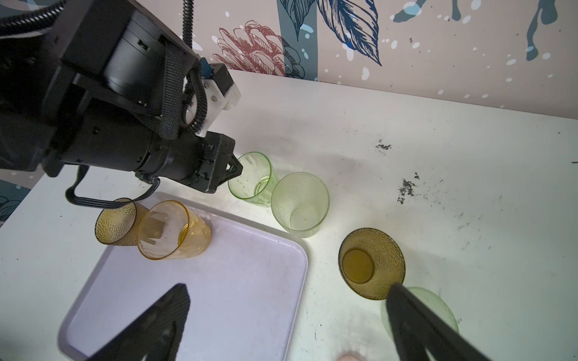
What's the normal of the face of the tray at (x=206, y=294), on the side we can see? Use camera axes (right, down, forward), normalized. x=-0.13, y=-0.41, z=-0.90
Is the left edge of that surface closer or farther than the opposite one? farther
